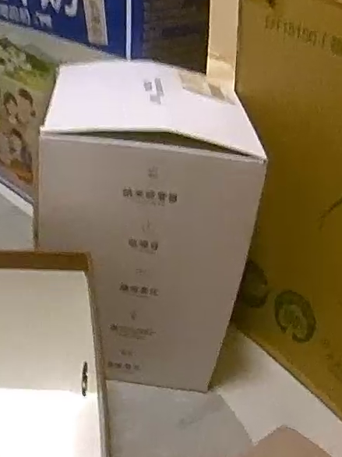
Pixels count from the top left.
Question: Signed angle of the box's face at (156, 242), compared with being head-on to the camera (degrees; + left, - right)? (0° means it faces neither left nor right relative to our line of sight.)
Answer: -1

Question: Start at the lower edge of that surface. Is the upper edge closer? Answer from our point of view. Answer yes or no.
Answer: Yes.

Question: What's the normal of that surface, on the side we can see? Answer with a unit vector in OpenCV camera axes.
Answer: x=0.04, y=0.52, z=-0.86

